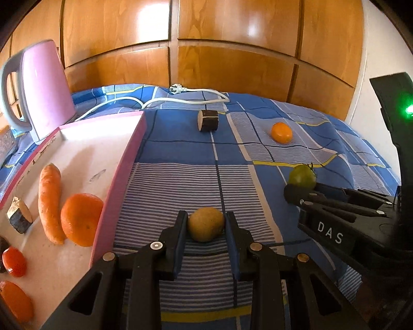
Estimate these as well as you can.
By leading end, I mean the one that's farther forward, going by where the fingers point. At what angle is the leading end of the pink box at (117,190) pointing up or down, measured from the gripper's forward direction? up by 28°
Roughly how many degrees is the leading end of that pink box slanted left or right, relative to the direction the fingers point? left by 8°
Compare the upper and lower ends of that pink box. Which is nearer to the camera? lower
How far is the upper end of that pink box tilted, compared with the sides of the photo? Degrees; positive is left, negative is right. -17
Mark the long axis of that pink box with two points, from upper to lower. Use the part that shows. (147,116) and (101,268)
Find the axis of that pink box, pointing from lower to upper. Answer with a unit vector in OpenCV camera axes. (-0.13, -0.64, 0.76)
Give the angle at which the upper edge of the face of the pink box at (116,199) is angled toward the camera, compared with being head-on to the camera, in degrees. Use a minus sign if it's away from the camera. 6
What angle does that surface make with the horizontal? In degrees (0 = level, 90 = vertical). 87°
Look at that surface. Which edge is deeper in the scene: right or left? right
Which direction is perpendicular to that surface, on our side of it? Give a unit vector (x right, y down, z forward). (0.98, 0.03, 0.19)
